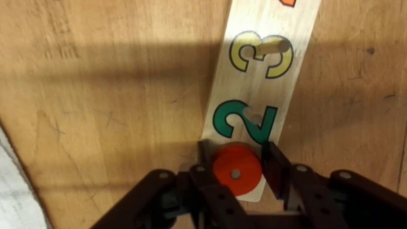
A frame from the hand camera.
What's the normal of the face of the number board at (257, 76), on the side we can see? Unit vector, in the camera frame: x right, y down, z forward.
[0.08, 0.22, -0.97]
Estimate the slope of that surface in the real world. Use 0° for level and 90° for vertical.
1°
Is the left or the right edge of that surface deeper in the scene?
the right edge
